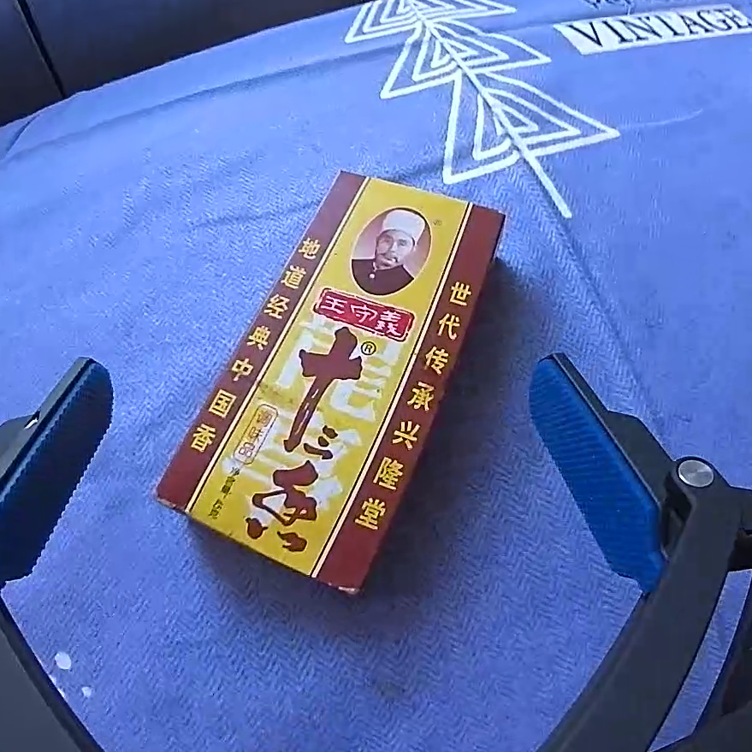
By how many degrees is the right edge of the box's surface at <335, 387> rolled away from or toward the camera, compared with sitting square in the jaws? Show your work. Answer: Normal (right, down, forward): x=-0.04, y=-0.37, z=-0.93
Line between the fingertips: x=0.99, y=-0.01, z=0.12
Result: toward by 9°
